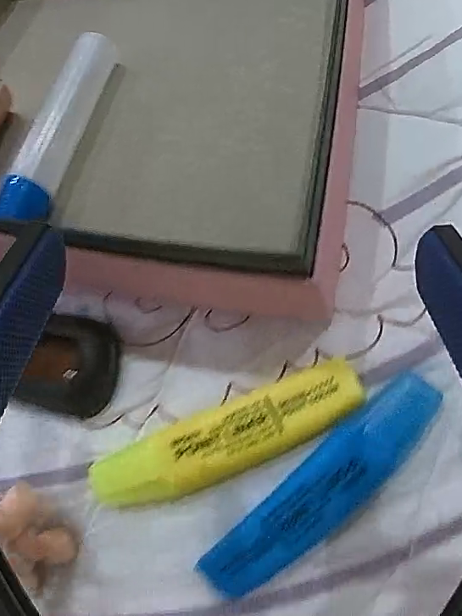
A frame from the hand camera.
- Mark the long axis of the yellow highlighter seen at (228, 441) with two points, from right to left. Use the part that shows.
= (355, 374) and (94, 493)
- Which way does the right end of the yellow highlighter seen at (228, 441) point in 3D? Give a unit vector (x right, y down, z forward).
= (0.88, -0.47, -0.03)
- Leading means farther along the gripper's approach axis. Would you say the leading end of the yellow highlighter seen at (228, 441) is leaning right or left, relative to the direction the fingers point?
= right
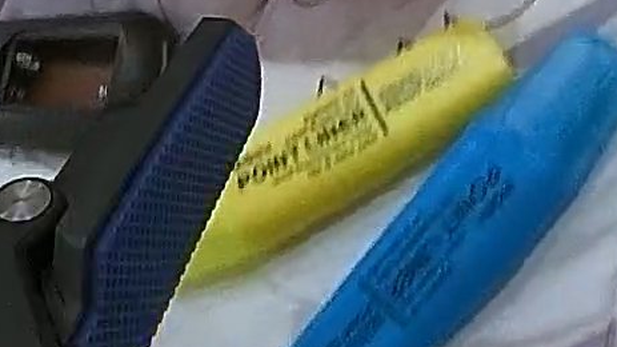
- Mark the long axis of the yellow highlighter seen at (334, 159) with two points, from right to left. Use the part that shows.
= (495, 39) and (170, 272)
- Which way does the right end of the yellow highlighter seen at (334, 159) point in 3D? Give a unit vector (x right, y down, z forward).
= (0.78, -0.58, -0.24)
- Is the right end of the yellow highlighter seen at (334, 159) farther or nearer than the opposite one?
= nearer
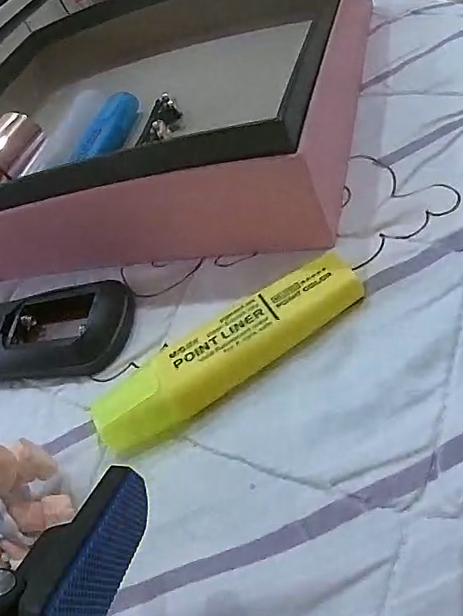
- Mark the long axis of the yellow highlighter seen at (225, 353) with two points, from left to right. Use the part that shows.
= (100, 442) and (352, 266)
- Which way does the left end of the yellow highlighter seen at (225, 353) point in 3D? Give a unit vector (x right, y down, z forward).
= (-0.83, 0.56, -0.03)
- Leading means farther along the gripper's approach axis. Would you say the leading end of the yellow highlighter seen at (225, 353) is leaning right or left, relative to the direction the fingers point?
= right
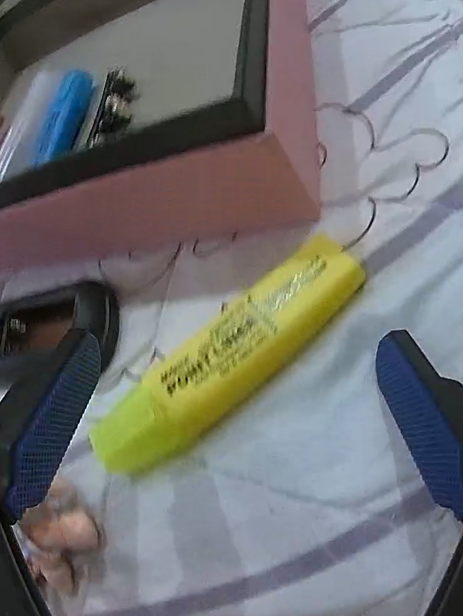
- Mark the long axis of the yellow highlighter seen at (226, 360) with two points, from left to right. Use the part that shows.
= (101, 462) and (346, 249)
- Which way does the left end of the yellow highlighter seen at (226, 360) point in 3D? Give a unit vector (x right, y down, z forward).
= (-0.74, 0.67, 0.09)
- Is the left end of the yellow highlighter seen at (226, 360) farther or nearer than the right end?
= farther
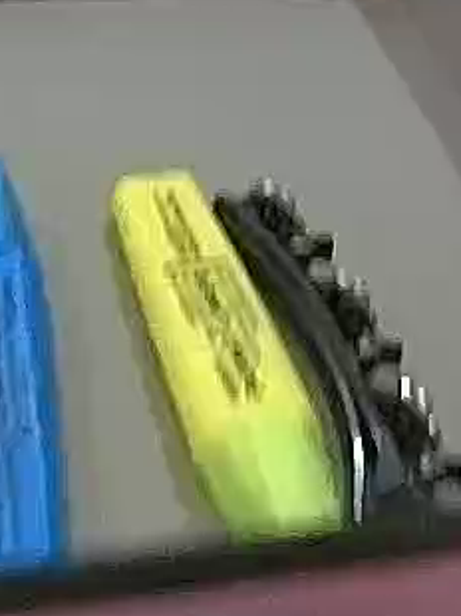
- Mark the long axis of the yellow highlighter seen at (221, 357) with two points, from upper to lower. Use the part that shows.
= (144, 169) and (293, 546)
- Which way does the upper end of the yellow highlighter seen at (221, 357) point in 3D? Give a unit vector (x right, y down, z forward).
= (-0.31, -0.73, 0.61)
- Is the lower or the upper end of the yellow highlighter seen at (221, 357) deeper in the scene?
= upper
